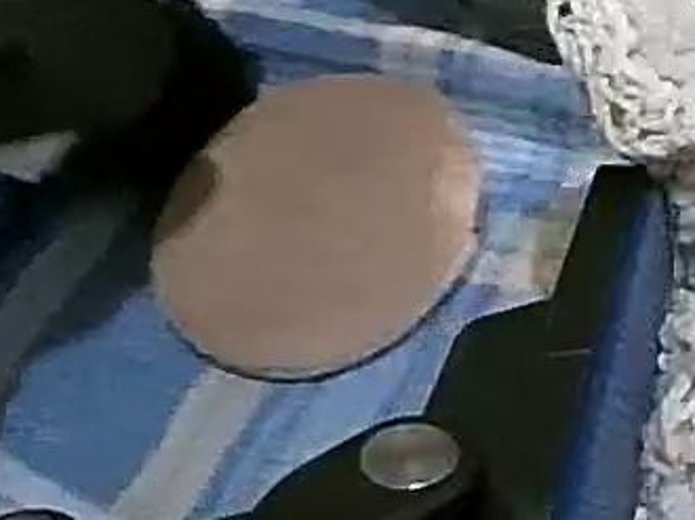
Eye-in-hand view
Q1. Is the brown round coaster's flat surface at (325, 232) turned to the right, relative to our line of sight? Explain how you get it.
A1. Normal (right, down, forward): (-0.42, -0.50, -0.76)
Result: nope

